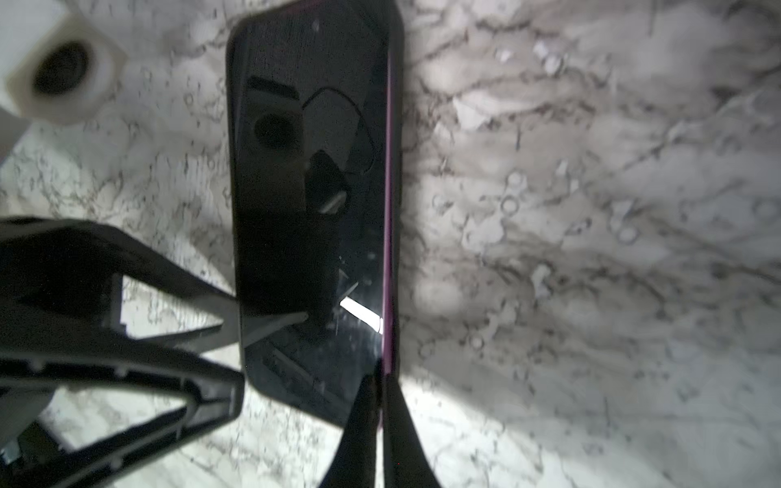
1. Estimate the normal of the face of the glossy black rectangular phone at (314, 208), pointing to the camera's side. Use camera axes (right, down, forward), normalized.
x=-0.31, y=0.16, z=-0.94
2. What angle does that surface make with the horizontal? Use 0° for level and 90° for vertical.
1°
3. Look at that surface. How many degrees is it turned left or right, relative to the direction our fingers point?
22° left
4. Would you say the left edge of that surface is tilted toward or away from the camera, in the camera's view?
away
